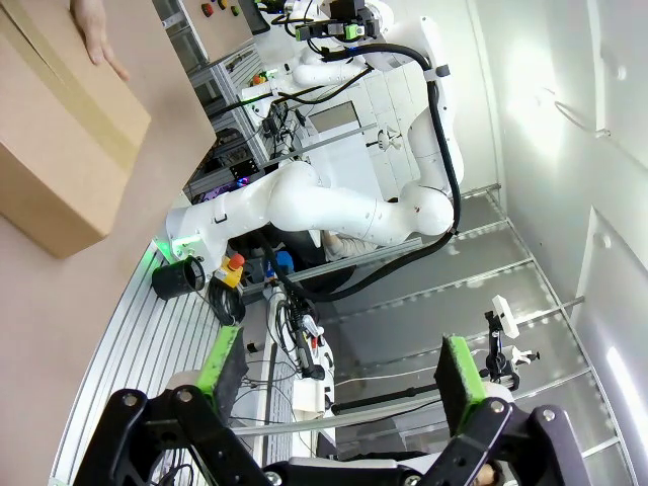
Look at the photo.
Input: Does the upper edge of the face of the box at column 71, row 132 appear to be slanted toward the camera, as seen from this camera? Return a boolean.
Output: False
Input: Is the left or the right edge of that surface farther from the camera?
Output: Right
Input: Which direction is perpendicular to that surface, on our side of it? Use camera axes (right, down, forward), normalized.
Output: [0.94, -0.26, -0.21]
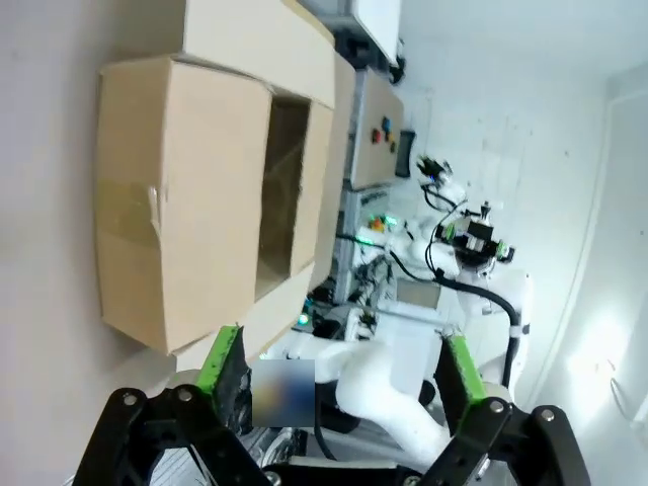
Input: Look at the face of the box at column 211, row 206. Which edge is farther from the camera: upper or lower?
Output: Lower
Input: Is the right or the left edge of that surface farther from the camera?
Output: Right
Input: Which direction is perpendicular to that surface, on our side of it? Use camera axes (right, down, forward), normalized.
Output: [0.92, 0.21, -0.33]
